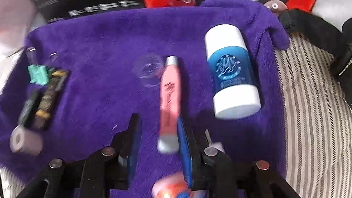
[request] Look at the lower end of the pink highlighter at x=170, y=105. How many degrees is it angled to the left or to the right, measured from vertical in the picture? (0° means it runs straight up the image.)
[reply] To the left by 4°
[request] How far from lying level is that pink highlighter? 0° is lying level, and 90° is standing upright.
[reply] 1°
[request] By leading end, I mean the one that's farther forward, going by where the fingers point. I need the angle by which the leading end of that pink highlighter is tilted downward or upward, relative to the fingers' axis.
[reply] Upward by 45°
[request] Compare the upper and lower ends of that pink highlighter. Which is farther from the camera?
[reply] The upper end
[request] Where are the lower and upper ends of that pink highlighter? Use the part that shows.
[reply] x=166, y=154 and x=172, y=56
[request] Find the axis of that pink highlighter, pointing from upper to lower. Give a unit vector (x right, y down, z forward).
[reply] [-0.04, 0.92, -0.38]
